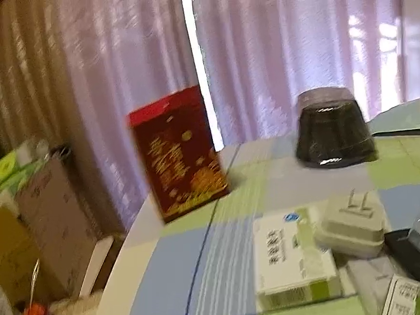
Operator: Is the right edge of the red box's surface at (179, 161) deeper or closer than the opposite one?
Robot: Deeper.
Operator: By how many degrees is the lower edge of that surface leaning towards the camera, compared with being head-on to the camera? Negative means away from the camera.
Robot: -13
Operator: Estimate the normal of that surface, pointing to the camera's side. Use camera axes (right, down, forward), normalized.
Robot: [0.28, 0.23, -0.93]
